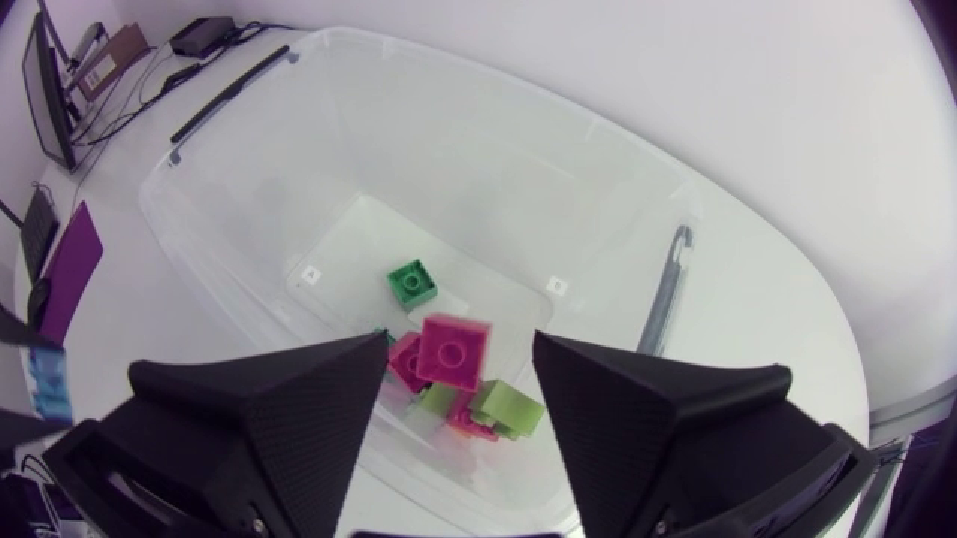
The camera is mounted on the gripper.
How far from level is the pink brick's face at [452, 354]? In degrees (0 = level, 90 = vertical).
30 deg
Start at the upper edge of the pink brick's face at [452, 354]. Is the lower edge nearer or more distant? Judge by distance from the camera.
more distant
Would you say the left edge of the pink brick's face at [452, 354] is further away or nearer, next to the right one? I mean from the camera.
further away
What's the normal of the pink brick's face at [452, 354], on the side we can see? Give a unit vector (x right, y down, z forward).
(-0.08, 0.08, -0.99)
